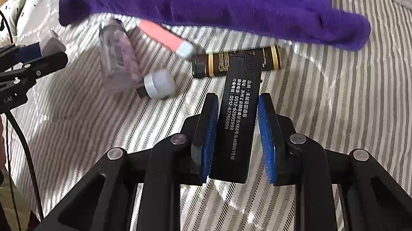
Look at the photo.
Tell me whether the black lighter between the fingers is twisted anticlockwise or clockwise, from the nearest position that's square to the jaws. clockwise
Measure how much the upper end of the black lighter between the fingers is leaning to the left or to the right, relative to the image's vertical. 9 deg right
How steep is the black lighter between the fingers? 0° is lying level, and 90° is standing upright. 3 deg
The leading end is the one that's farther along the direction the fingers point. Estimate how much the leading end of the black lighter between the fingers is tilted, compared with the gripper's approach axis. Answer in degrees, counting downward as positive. -46
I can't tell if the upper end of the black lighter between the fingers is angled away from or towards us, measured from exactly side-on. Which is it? away
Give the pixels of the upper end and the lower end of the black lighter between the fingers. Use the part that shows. (247, 53) and (227, 182)
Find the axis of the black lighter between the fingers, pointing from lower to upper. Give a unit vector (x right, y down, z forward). (0.20, -0.97, 0.15)
